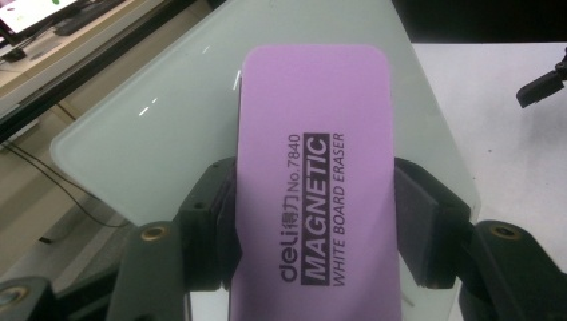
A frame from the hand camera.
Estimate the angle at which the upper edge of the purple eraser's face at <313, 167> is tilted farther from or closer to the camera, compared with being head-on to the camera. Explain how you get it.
Normal (right, down, forward): (0.04, -0.13, -0.99)
Result: Farther from the camera by 6 deg.
